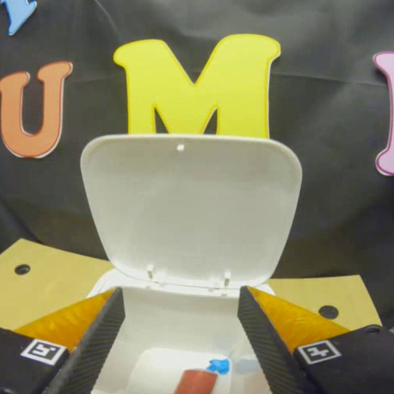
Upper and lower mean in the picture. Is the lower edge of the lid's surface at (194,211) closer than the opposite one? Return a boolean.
False
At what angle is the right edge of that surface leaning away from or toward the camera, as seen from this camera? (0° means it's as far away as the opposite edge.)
Toward by 6°.
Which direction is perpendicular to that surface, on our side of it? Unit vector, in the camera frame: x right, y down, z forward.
x=-0.08, y=0.53, z=-0.84
